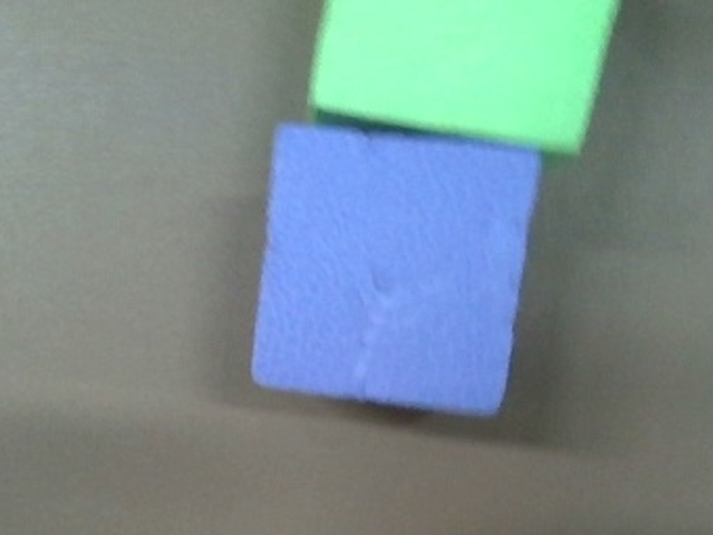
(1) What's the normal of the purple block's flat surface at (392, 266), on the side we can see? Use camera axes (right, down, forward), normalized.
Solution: x=0.04, y=-0.04, z=-1.00
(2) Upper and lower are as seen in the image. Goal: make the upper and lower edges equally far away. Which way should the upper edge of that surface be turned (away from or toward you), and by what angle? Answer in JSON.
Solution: {"turn": "toward", "degrees": 2}
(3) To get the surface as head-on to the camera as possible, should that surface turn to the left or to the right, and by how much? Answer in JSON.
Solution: {"turn": "left", "degrees": 4}
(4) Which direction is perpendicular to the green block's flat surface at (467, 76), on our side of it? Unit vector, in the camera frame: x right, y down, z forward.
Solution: x=0.01, y=-0.03, z=-1.00
